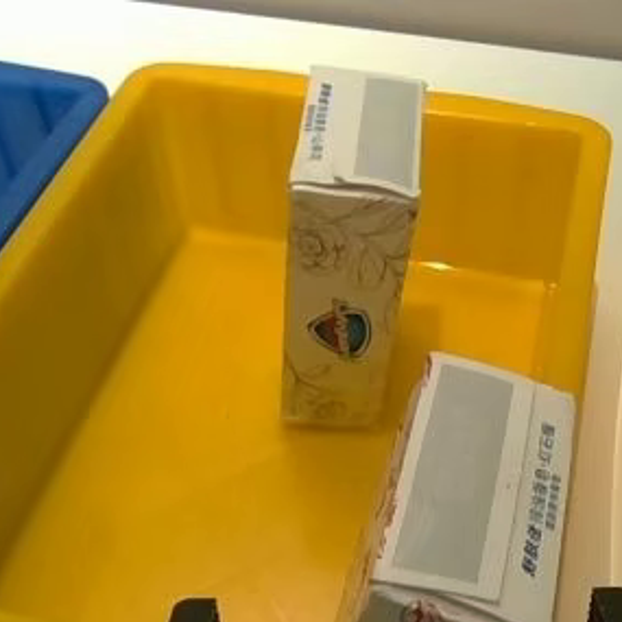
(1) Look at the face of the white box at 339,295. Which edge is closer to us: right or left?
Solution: Right.
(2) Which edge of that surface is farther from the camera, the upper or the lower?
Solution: Lower.
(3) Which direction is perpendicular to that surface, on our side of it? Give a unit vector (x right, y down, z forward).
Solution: (-0.20, 0.63, -0.75)
